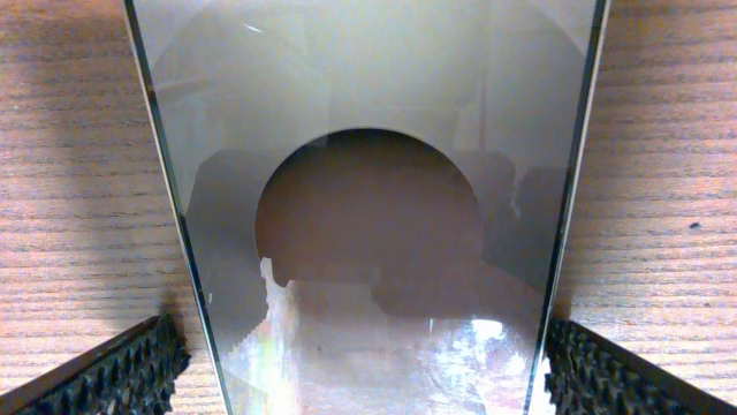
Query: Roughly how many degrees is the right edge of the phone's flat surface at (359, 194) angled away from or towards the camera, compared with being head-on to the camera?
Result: Towards by 3°
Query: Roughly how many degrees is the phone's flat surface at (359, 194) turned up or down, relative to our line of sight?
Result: Down by 20°
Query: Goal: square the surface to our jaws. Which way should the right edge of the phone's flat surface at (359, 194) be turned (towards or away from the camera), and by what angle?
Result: Turn it away from the camera by 1°
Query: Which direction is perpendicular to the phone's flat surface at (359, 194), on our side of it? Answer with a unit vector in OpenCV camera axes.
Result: (-0.02, 0.37, -0.93)
